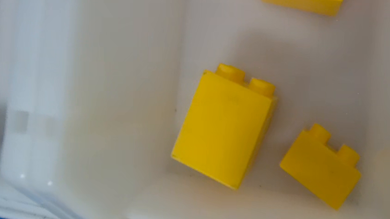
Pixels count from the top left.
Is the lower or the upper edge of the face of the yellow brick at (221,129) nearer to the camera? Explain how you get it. Normal (right, down, forward): [-0.33, 0.11, -0.94]
Result: upper
